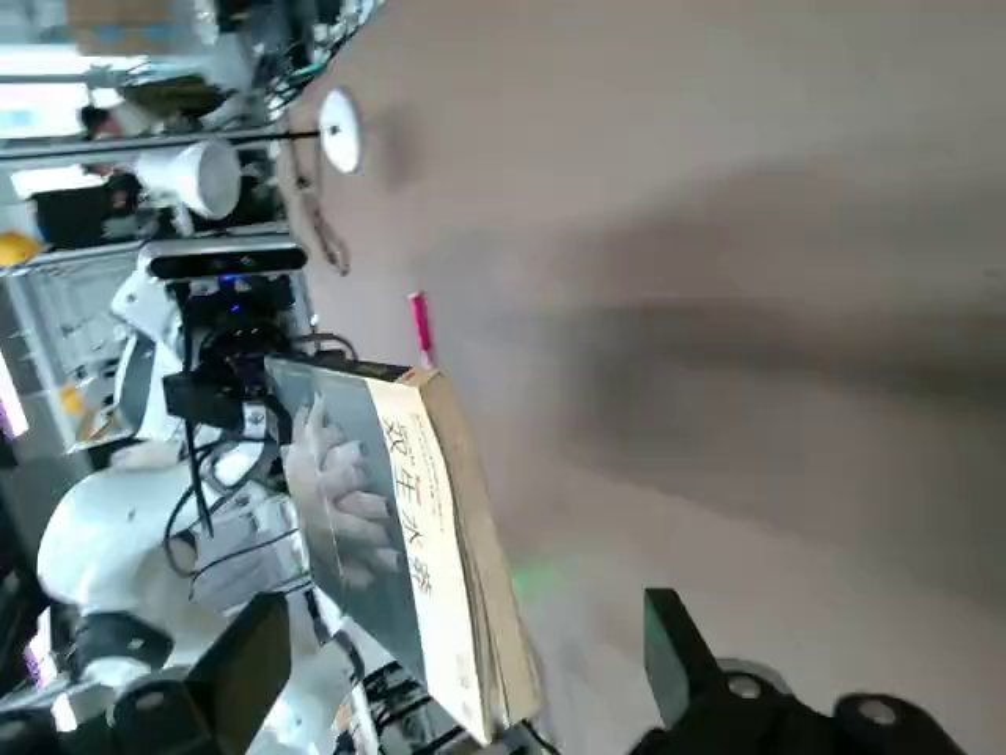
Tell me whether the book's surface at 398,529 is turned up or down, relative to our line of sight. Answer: down
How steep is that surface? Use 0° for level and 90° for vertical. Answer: 7°
